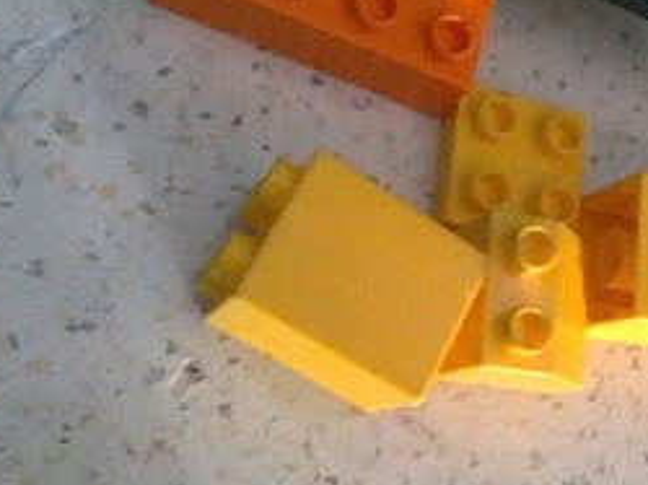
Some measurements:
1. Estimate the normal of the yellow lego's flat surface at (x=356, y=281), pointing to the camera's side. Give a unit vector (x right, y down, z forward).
[0.24, -0.18, -0.95]
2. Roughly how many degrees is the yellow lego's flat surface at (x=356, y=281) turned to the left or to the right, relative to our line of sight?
16° to the right
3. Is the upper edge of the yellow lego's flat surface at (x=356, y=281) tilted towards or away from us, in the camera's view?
away from us
